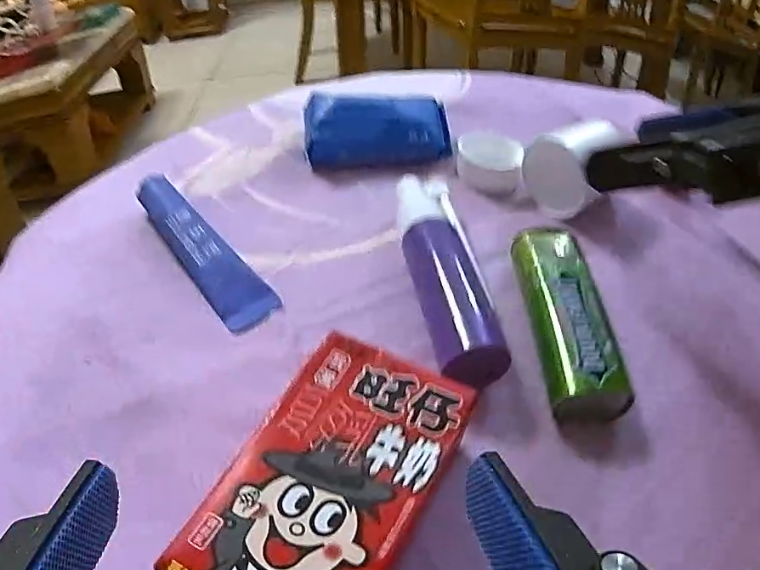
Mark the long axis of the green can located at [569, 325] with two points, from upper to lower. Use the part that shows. [534, 226] and [598, 425]
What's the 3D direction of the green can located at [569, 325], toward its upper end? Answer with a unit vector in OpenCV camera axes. [-0.04, -0.71, 0.70]
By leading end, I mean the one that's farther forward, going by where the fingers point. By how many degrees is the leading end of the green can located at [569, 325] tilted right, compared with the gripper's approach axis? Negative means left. 5
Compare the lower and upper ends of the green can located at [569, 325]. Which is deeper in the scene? upper
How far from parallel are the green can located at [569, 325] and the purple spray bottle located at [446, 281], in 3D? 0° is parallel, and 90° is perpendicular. 6°
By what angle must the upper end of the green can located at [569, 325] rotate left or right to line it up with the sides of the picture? turn it right by 18°
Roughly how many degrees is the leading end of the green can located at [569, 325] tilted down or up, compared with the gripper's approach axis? up by 35°
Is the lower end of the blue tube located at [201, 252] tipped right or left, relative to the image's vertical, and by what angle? right by 39°
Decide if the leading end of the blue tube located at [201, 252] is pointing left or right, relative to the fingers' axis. left
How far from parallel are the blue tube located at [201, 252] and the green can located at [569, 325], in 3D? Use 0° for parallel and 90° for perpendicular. 43°
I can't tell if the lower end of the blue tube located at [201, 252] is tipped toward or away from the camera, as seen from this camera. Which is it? toward
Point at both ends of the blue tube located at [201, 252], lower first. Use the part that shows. [261, 325] and [143, 180]
